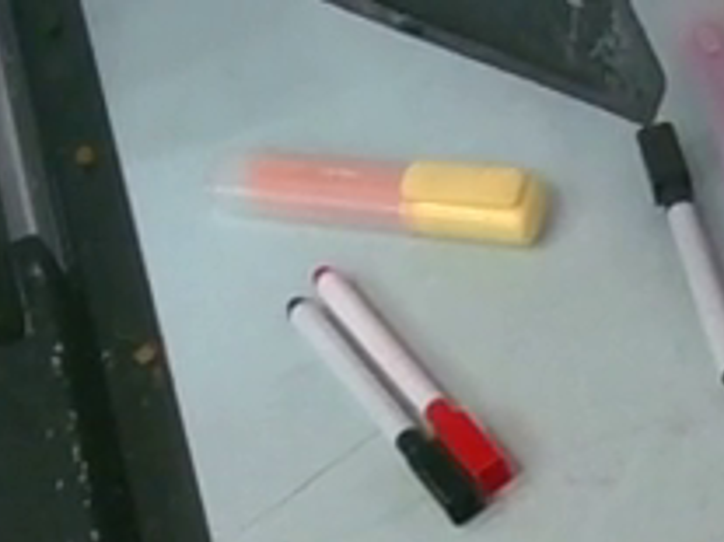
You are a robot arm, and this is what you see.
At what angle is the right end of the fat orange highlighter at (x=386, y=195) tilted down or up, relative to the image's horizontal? 6° down.
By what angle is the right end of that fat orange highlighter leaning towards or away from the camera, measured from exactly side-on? 33° towards.
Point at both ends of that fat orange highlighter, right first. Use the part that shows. (x=547, y=211) and (x=218, y=179)
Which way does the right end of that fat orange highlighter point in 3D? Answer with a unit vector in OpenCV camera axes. x=0.83, y=0.07, z=-0.55
